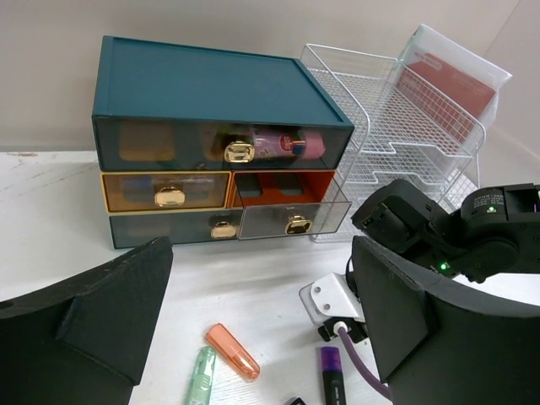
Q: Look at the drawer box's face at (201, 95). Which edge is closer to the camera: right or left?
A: Left
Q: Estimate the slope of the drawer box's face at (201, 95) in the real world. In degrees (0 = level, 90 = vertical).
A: 0°
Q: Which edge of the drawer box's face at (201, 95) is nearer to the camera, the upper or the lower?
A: Lower
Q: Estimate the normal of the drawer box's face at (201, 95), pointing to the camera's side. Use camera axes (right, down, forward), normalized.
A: x=0.22, y=-0.72, z=-0.66
